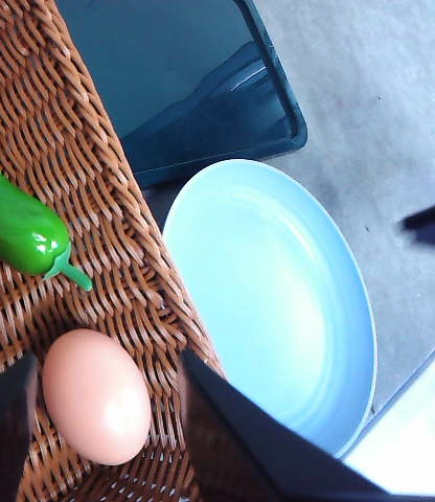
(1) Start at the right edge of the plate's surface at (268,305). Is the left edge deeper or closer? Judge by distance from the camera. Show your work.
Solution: Normal (right, down, forward): [0.67, -0.26, -0.69]
Result: Closer.
